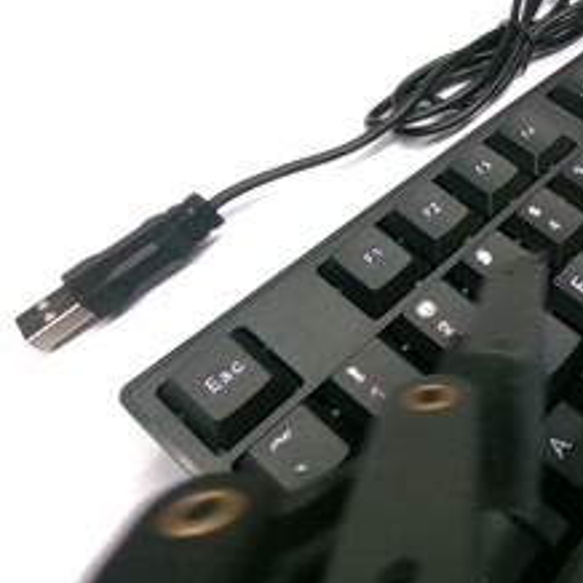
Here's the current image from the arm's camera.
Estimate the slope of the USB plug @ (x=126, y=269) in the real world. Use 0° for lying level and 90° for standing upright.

6 degrees

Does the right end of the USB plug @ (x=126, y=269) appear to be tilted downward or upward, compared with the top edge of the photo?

up

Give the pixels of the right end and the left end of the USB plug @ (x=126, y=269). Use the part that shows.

(x=209, y=206) and (x=28, y=342)

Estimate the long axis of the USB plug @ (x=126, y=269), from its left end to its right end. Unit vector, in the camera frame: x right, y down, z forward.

(0.70, -0.70, 0.13)

